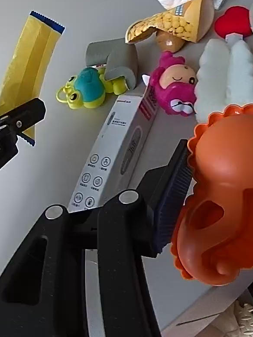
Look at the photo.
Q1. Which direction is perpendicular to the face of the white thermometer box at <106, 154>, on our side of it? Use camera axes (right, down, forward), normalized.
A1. x=-0.42, y=-0.45, z=-0.79

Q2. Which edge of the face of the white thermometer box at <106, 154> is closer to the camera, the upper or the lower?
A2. the lower edge

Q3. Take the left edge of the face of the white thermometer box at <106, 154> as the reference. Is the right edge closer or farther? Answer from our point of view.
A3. closer

